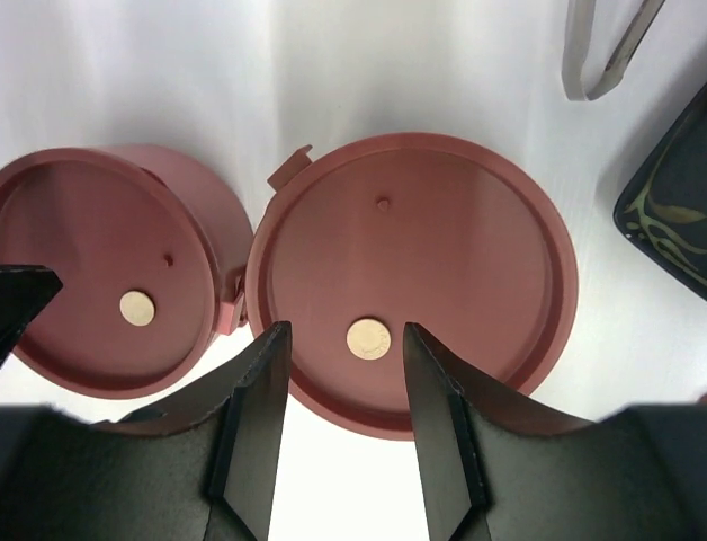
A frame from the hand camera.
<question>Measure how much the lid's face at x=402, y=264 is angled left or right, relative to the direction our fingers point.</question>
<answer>7 degrees left</answer>
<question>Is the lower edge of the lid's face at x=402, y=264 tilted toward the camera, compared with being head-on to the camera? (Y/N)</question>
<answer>N</answer>
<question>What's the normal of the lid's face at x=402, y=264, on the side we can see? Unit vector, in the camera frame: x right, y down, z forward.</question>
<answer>[-0.11, 0.36, -0.92]</answer>
